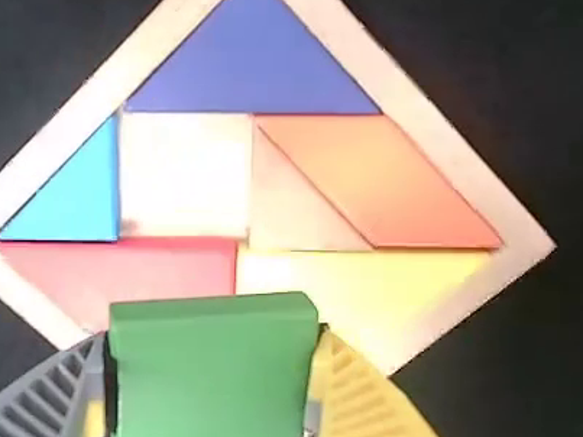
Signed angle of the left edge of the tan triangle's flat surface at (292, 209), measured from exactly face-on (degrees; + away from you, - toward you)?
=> -8
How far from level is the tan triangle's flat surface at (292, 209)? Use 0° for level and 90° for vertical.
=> 0 degrees
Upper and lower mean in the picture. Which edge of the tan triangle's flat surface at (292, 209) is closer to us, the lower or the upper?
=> upper
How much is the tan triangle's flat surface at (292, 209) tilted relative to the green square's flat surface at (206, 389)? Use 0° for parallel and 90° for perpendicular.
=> 8 degrees
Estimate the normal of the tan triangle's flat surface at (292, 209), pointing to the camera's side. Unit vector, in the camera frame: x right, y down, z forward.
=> x=0.13, y=0.28, z=-0.95
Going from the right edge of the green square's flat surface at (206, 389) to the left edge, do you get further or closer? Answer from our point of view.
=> closer
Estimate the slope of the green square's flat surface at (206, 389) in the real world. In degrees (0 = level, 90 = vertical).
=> 8 degrees
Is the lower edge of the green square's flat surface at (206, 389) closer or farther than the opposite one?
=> farther
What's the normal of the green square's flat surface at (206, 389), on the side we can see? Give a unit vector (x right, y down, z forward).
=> x=0.25, y=0.33, z=-0.91
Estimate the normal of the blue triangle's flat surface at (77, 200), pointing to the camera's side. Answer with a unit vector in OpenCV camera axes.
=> x=0.12, y=0.20, z=-0.97
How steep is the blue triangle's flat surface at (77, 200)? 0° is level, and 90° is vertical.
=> 5 degrees
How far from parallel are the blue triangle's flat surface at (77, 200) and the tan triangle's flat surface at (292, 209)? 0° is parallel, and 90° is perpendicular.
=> 5 degrees
